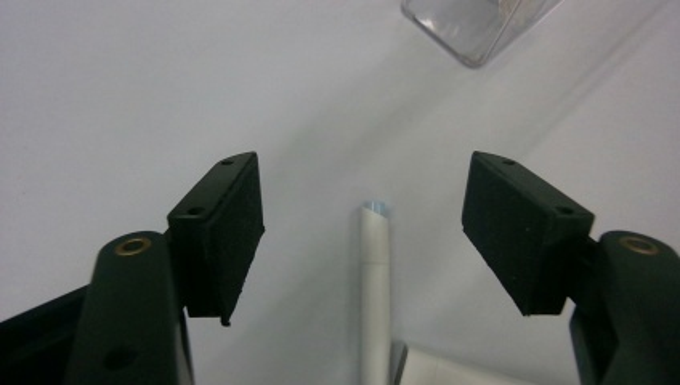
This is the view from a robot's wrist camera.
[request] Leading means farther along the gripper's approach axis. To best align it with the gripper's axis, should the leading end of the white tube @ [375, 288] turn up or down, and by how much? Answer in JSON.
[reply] {"turn": "down", "degrees": 59}
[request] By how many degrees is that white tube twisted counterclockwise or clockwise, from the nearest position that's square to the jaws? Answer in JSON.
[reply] {"direction": "clockwise", "degrees": 1}
